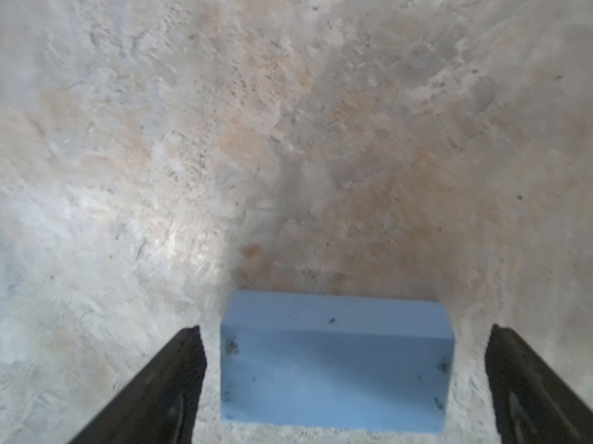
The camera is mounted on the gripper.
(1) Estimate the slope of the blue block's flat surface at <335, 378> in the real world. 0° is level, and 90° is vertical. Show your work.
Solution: Normal (right, down, forward): x=-0.12, y=0.36, z=-0.93
Up: x=-0.12, y=0.40, z=-0.91
Result: 3°
